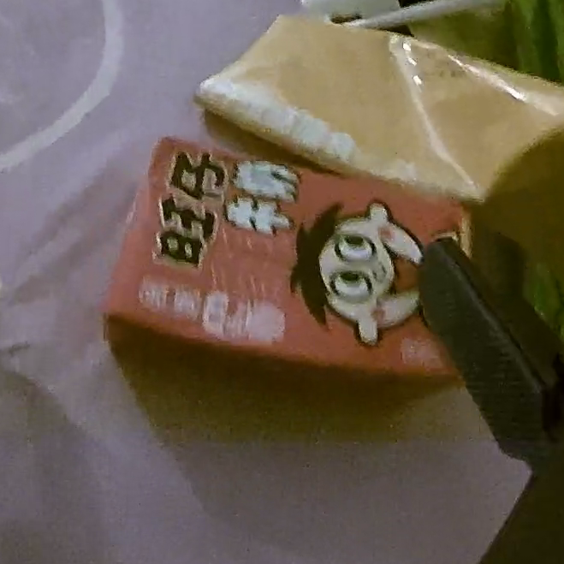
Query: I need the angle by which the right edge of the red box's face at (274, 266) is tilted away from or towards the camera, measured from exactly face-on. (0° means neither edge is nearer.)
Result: away by 14 degrees
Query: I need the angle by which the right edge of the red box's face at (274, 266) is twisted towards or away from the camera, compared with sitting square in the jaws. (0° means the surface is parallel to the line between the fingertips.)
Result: away by 6 degrees
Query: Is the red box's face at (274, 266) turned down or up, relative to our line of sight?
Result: up
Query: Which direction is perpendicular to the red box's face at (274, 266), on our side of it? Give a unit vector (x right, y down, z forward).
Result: (0.23, -0.36, -0.90)
